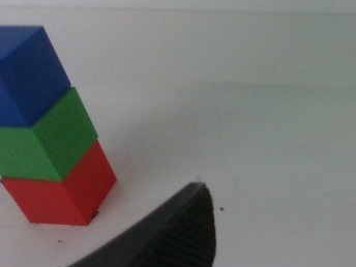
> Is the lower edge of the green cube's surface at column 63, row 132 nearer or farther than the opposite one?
Farther.
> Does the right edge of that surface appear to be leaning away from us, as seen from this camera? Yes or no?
Yes.
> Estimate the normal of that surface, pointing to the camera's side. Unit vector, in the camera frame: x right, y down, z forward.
x=0.86, y=0.14, z=-0.48
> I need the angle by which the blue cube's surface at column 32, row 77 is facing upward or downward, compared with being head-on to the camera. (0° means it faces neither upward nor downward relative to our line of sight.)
8 degrees downward.
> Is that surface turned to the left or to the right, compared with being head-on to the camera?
To the right.
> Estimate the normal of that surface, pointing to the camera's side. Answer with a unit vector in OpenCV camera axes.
x=0.89, y=0.13, z=-0.45
